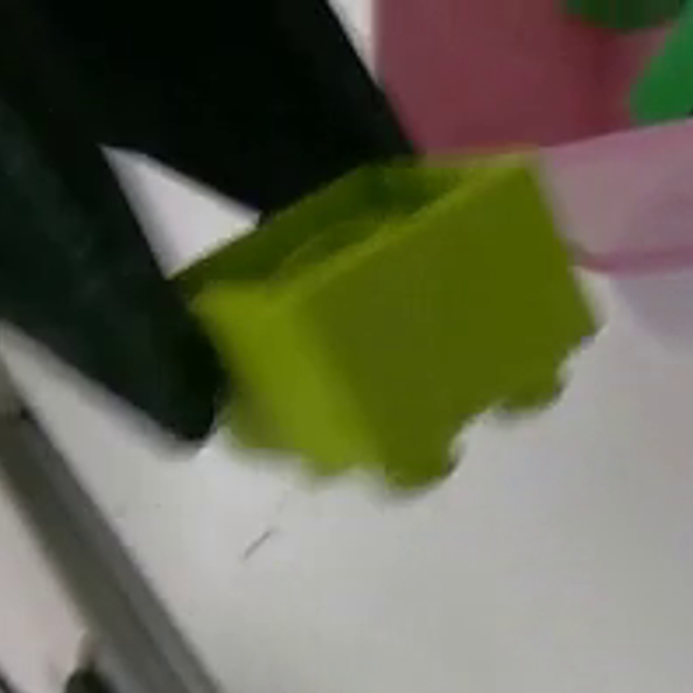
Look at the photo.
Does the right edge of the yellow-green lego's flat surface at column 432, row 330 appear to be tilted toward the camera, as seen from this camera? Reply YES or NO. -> NO
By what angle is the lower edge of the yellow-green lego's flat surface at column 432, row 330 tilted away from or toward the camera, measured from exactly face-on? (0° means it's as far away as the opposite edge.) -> Toward the camera by 8°.
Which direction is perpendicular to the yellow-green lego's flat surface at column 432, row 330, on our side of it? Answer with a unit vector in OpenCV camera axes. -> [0.46, -0.11, -0.88]
